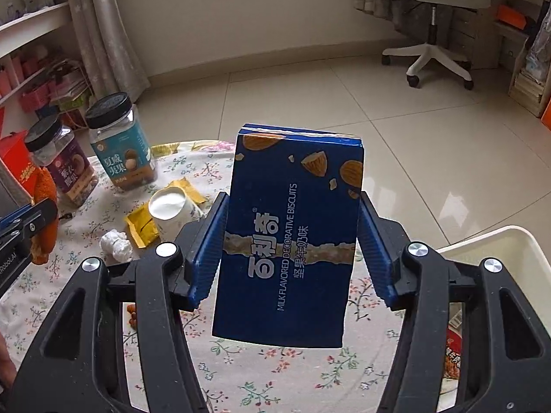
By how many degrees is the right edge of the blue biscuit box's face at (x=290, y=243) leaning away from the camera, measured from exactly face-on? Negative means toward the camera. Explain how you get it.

Normal (right, down, forward): [-0.07, -0.01, -1.00]
Result: -1

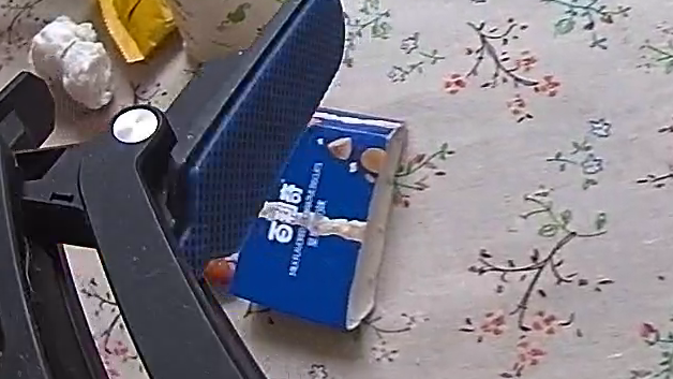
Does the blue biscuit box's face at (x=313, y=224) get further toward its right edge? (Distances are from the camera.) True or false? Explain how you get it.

Normal (right, down, forward): [-0.33, -0.32, -0.89]
Result: False

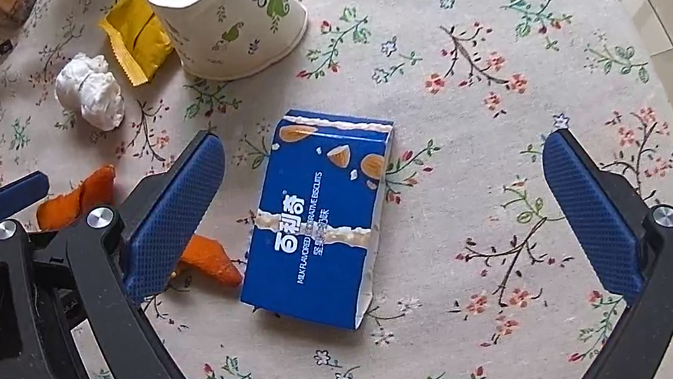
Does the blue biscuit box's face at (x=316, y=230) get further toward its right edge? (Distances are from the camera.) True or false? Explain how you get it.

Normal (right, down, forward): [-0.20, -0.13, -0.97]
Result: False

